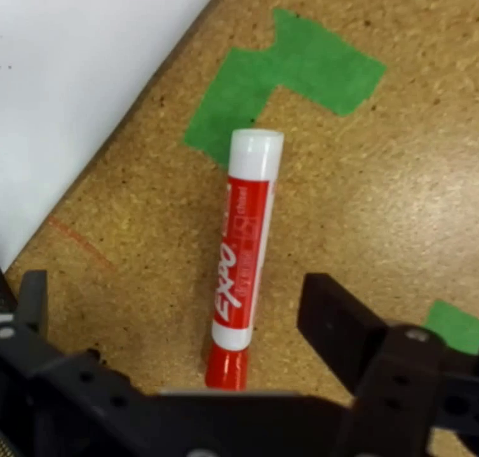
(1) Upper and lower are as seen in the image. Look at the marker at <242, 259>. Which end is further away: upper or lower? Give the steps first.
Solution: Ends: lower <225, 390>; upper <258, 129>
Axis, upper to lower (right, down, forward): (-0.11, 0.93, 0.35)
Result: Lower.
